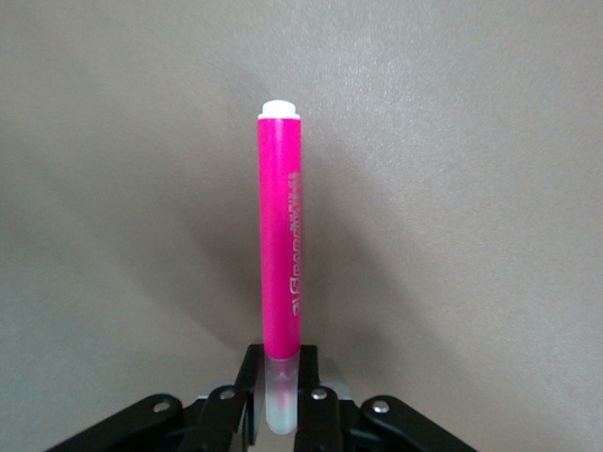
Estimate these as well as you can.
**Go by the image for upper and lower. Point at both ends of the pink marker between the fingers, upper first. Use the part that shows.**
(280, 100) and (283, 432)

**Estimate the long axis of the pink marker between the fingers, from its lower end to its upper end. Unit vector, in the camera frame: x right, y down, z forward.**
(0.01, -0.96, -0.27)

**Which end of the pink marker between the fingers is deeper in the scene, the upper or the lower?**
lower

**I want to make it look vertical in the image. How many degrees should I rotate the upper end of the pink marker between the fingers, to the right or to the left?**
0°

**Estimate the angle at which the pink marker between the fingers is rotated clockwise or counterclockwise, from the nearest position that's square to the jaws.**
2° CW

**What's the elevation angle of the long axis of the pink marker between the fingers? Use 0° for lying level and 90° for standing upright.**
3°

